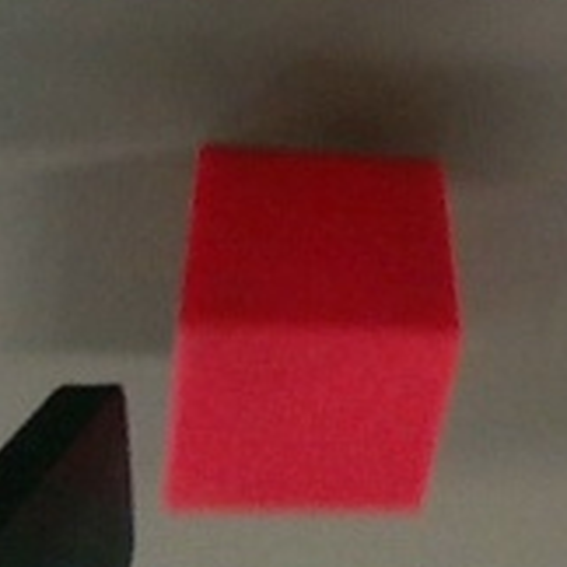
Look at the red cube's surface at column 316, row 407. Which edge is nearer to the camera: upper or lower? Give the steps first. Normal (right, down, forward): (-0.04, 0.64, -0.77)
Result: The upper edge
